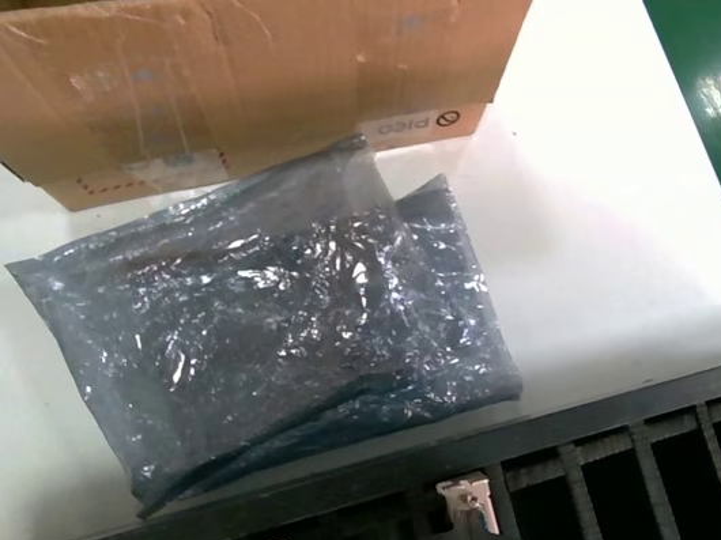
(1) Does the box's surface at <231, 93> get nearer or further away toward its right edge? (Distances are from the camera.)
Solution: further away
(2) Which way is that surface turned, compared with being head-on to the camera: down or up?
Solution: down
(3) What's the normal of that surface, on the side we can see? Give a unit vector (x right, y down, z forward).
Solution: x=0.26, y=0.92, z=-0.29
